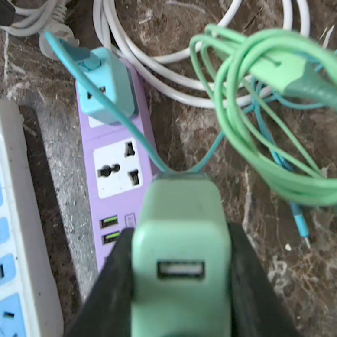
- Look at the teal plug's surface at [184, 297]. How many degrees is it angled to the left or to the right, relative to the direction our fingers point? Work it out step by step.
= Normal (right, down, forward): x=-0.02, y=0.30, z=-0.95
Fingers: x=0.02, y=-0.69, z=0.72
Result: 1 deg right.
